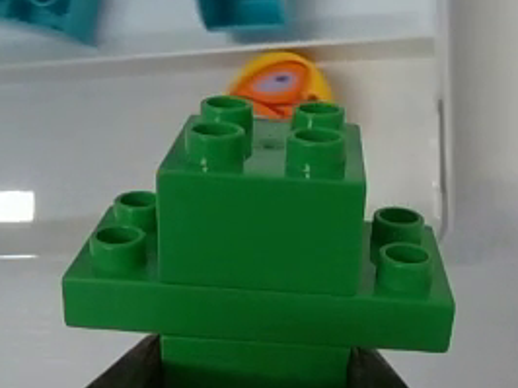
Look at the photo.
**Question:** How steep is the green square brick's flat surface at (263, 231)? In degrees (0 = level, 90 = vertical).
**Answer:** 20 degrees.

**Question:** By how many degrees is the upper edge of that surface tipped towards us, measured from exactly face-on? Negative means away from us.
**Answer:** 20

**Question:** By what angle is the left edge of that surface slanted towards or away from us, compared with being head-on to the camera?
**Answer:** 5 degrees away.

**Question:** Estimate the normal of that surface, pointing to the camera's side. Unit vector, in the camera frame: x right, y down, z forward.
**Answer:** x=-0.09, y=0.30, z=-0.95

